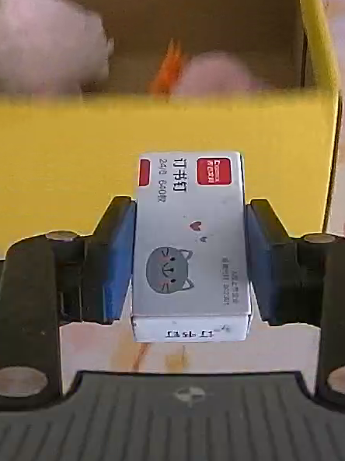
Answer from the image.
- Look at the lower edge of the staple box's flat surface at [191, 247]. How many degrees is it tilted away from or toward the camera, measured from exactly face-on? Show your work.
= Normal (right, down, forward): (-0.07, -0.46, -0.88)
Result: toward by 26 deg
